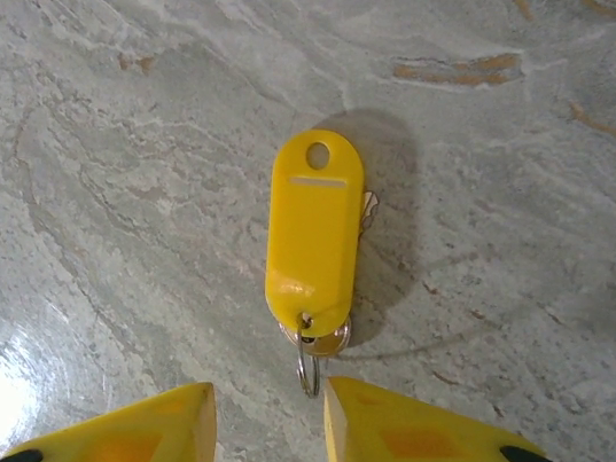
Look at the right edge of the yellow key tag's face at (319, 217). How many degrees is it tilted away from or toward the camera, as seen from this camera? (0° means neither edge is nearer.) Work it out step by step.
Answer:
Normal (right, down, forward): (-0.29, 0.08, -0.95)
Result: toward by 16°
